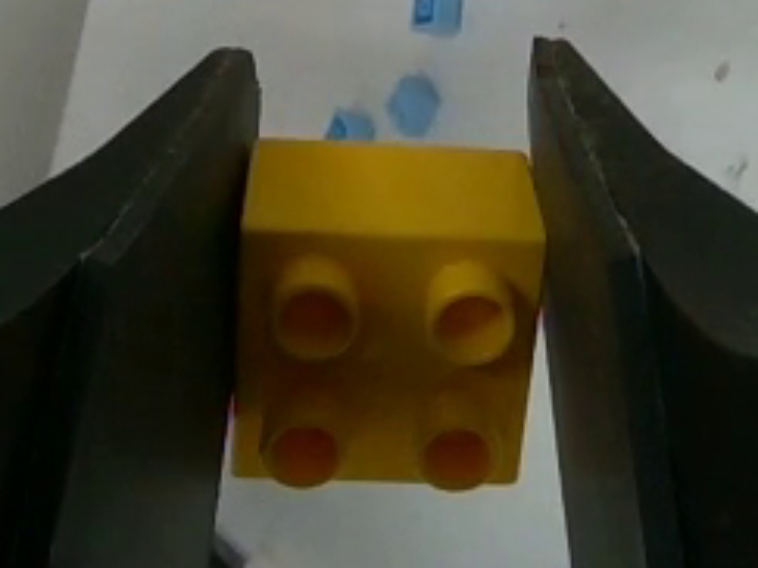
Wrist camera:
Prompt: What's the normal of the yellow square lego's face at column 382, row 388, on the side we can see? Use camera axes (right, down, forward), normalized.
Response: [-0.02, 0.54, -0.84]

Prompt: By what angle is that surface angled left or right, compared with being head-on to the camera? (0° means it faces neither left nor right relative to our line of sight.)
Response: Left by 1 degree

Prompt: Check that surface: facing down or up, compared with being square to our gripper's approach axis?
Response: Up

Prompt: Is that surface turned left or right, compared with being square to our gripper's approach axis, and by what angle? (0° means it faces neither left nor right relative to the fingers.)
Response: Right by 2 degrees

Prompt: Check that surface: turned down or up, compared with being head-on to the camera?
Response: Down

